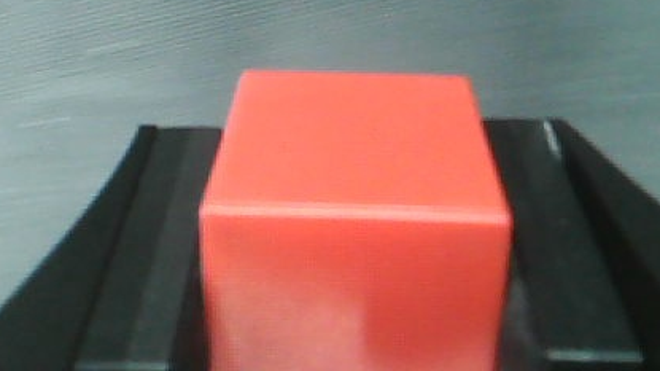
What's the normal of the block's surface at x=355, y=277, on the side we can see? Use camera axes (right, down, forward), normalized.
x=-0.05, y=0.59, z=-0.80
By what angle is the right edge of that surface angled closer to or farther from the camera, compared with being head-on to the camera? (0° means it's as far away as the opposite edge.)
closer to the camera by 2 degrees
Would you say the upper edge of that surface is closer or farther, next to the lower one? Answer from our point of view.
closer
